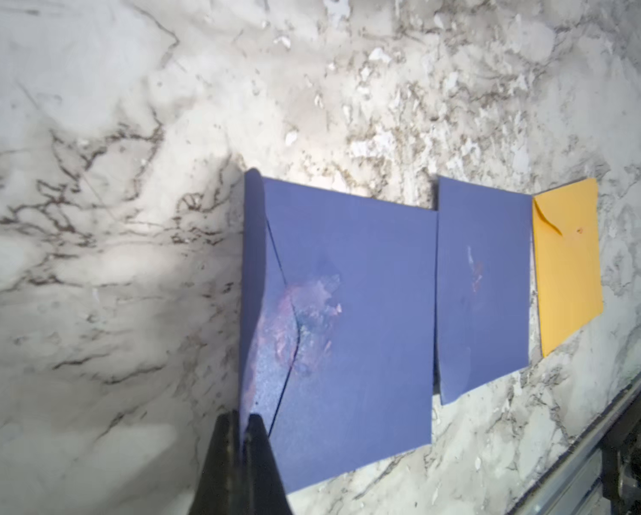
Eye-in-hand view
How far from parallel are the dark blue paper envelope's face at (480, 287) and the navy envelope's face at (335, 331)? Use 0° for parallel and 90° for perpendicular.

1 degree

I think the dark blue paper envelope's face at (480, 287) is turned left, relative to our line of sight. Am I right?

no

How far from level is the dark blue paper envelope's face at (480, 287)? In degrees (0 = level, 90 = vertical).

1 degree

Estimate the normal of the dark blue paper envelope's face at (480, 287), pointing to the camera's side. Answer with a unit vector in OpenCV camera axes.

(0.68, 0.00, -0.73)

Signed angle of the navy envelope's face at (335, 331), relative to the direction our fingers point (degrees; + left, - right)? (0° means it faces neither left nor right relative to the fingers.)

-29

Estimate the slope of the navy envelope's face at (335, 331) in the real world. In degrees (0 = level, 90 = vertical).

1 degree

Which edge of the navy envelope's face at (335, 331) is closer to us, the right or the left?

left

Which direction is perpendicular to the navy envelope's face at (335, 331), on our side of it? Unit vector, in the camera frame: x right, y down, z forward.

(0.68, -0.02, -0.73)

